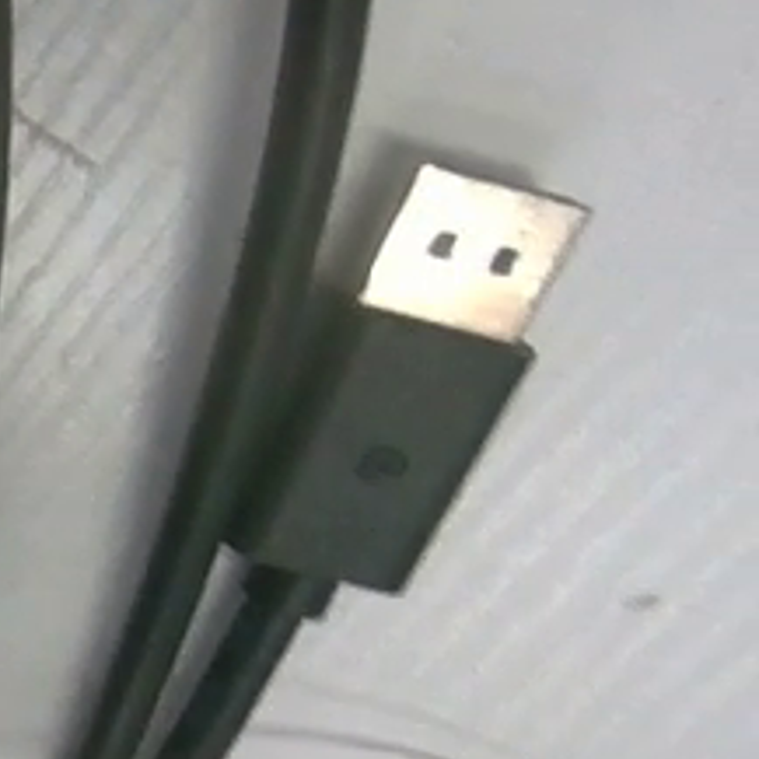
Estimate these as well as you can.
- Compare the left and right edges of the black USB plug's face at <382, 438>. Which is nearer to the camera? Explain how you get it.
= Normal (right, down, forward): [0.36, 0.31, -0.88]
Result: Left
